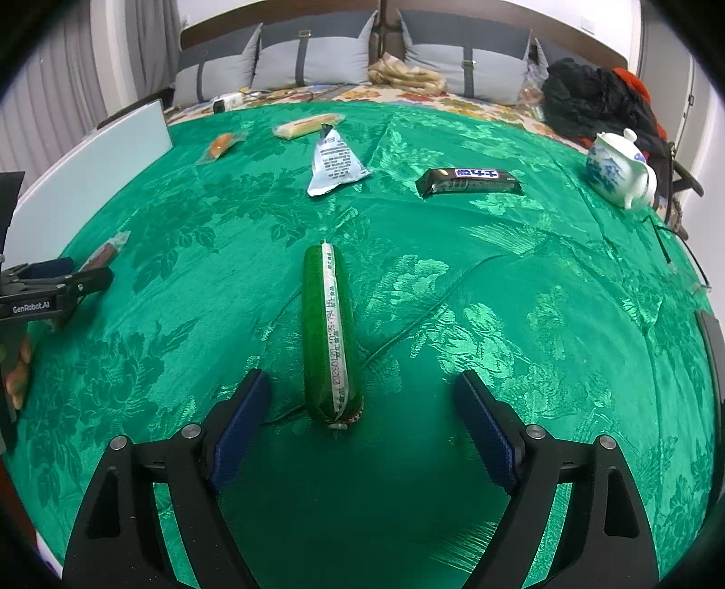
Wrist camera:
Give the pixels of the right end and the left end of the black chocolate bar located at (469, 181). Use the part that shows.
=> (522, 182) and (415, 183)
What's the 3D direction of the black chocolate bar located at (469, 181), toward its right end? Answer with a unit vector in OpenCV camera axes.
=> x=0.98, y=-0.17, z=0.12
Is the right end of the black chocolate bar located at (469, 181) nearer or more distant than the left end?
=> more distant
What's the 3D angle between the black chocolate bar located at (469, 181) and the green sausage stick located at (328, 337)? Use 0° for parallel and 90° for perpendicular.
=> 86°
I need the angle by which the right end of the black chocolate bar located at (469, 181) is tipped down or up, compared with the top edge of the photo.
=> 0°
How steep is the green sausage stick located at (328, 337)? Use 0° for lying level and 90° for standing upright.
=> 1°
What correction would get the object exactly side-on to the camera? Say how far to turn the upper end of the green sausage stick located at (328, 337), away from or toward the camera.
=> turn it 33° toward the camera
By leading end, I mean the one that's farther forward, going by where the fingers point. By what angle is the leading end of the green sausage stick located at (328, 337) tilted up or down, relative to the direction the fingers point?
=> 39° up
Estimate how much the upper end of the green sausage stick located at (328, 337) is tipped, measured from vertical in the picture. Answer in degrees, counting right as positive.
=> -4
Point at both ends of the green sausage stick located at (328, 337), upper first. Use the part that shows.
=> (322, 242) and (336, 431)
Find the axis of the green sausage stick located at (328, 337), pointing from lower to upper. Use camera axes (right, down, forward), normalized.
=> x=-0.13, y=-0.79, z=0.61
